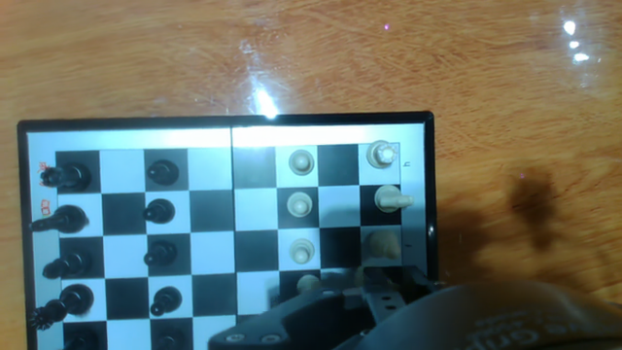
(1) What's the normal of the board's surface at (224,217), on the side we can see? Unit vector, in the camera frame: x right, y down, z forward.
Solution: x=0.04, y=0.02, z=-1.00
